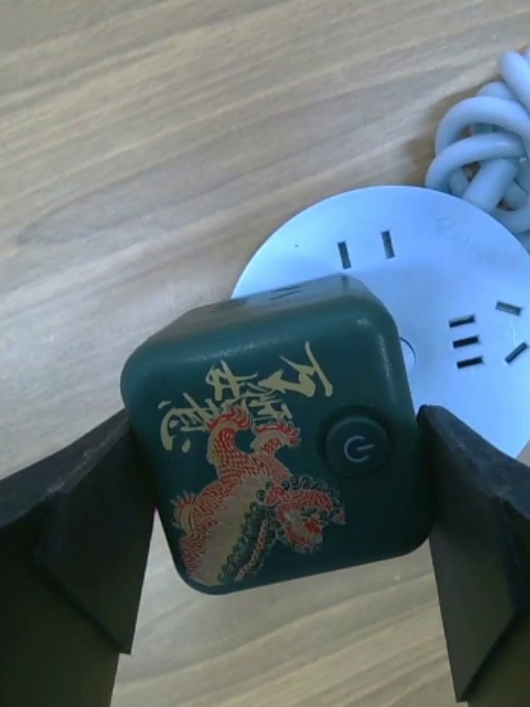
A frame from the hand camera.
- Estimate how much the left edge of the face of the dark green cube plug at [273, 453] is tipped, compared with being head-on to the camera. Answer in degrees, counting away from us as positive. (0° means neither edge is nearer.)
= 4
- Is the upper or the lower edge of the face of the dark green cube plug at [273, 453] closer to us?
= the upper edge
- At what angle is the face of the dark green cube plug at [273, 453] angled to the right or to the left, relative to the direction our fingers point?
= to the right by 1 degree
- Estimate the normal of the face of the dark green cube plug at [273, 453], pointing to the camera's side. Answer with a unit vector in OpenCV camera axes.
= x=-0.08, y=0.17, z=-0.98
